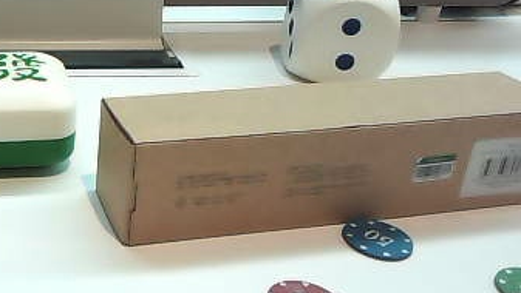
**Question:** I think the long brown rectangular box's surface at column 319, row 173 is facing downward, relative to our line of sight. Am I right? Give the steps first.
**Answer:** Normal (right, down, forward): (0.46, 0.43, -0.78)
Result: Yes.

